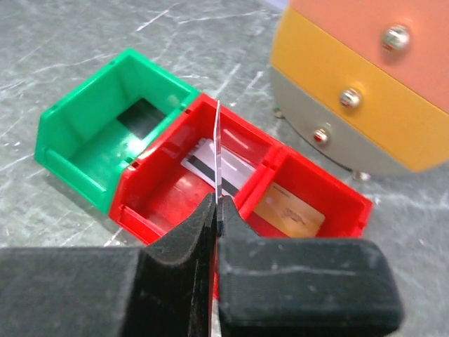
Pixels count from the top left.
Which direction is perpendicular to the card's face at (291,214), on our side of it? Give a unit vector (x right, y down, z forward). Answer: [0.00, -0.32, -0.95]
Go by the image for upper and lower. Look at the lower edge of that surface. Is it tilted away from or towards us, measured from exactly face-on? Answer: towards
